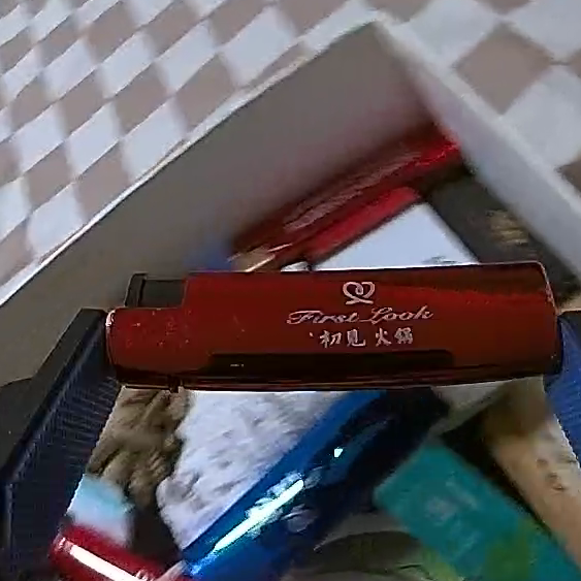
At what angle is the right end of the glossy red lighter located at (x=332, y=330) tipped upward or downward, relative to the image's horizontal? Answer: 1° upward
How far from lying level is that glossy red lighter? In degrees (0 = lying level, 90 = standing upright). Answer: 24°
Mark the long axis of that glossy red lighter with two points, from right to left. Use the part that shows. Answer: (x=558, y=317) and (x=106, y=328)
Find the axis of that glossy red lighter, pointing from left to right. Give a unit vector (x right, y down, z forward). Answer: x=1.00, y=-0.02, z=-0.04
